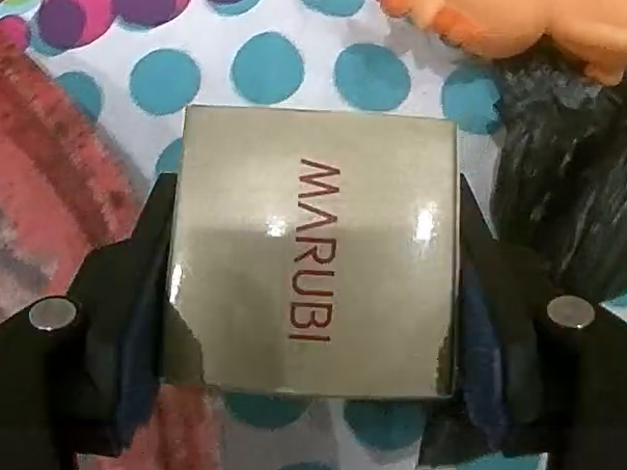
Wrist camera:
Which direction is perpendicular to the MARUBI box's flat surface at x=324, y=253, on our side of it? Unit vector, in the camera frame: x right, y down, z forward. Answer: x=-0.02, y=-0.06, z=-1.00
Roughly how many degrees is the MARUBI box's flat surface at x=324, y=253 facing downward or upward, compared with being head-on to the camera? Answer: Upward by 2 degrees
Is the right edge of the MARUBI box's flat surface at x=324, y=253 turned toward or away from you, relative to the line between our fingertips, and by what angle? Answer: Toward me by 2 degrees
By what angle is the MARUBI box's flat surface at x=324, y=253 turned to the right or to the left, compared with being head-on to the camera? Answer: 0 degrees
